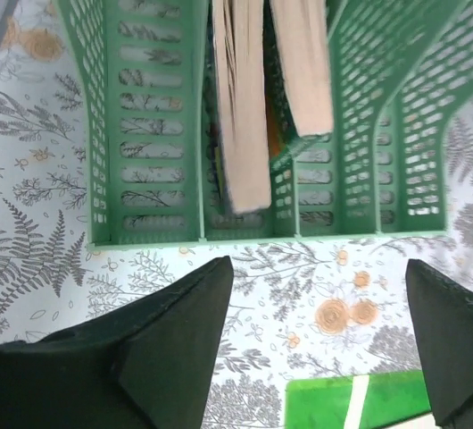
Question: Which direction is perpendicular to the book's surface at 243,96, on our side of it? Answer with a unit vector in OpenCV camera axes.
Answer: (0.10, -0.02, -1.00)

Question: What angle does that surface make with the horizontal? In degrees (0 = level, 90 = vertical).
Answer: 3°

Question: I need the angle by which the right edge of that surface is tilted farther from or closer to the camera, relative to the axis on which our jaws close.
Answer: 18° farther from the camera

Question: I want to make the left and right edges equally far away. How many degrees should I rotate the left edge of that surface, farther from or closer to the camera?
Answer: Turn it 7° farther from the camera

